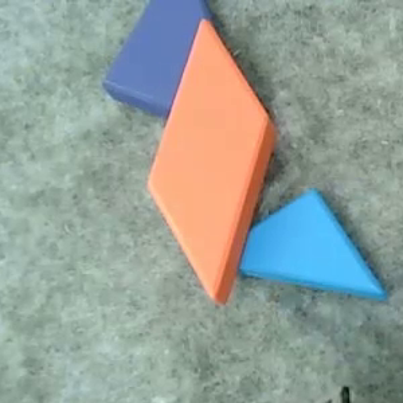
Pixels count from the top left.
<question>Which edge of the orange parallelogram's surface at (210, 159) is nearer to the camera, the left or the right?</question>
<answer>the right edge</answer>
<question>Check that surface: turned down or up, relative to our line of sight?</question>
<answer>up</answer>
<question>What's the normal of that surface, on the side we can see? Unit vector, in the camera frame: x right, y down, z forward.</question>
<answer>x=-0.37, y=-0.38, z=-0.85</answer>
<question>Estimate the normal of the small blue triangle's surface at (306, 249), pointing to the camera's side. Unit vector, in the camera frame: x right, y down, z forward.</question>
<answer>x=-0.37, y=-0.38, z=-0.85</answer>
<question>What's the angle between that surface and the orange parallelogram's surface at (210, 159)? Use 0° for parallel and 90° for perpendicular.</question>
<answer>0 degrees</answer>
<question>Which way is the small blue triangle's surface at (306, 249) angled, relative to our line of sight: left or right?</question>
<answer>left</answer>
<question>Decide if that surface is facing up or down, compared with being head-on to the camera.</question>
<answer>up</answer>
